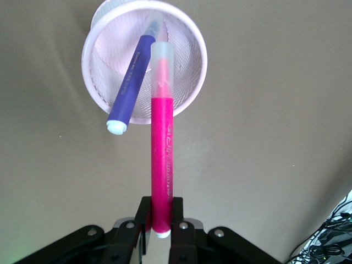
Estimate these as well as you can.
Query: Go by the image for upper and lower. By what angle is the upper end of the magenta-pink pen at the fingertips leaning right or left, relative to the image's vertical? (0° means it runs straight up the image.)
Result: 0 degrees
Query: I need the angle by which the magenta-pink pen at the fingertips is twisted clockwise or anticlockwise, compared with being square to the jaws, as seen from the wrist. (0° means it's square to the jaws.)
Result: 1 degree clockwise
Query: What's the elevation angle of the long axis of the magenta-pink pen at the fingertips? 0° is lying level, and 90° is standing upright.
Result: 32 degrees
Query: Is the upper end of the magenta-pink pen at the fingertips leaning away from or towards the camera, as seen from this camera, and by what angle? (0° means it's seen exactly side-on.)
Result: 7 degrees towards
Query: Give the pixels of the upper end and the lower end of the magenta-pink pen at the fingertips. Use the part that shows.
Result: x=162, y=42 and x=162, y=237
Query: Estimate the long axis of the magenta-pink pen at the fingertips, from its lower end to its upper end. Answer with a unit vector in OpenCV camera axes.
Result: (0.01, -1.00, -0.06)
